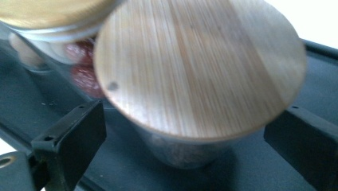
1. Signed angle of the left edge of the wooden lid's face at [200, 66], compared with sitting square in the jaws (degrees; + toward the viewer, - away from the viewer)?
-3
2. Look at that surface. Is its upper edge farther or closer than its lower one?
farther
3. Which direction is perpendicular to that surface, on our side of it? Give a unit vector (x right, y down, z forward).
[-0.05, -0.46, -0.88]
